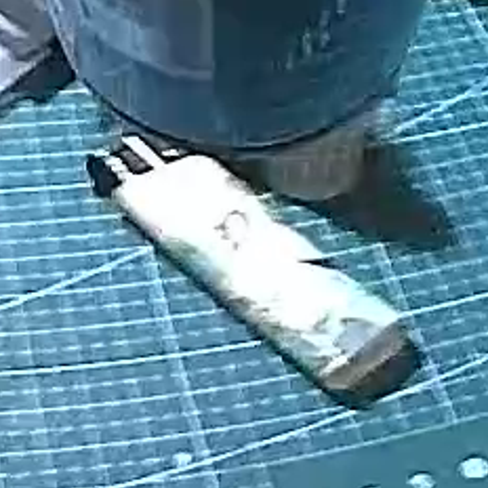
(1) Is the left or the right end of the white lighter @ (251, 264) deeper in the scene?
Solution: the left end
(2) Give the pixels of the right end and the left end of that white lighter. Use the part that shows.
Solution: (395, 382) and (112, 137)
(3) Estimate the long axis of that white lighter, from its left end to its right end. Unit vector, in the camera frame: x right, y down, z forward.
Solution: (0.67, 0.65, -0.35)
